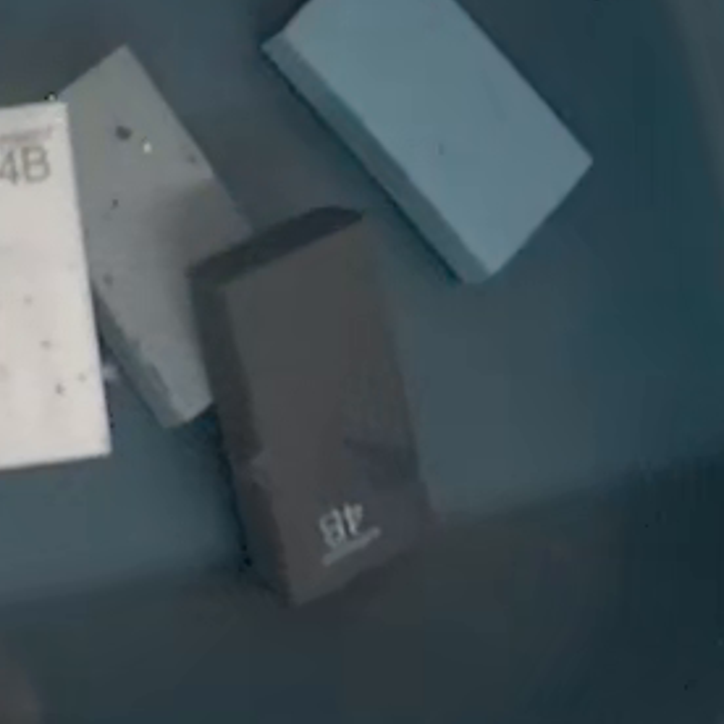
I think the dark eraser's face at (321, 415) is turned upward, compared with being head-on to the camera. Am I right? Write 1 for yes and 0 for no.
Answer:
0
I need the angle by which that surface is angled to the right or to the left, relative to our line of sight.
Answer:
to the right by 36°
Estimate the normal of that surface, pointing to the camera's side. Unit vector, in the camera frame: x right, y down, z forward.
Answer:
[0.60, 0.21, -0.77]
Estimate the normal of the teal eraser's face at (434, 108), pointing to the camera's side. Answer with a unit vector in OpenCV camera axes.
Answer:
[0.44, -0.05, -0.90]
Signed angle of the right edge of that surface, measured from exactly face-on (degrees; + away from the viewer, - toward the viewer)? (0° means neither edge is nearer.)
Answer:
29
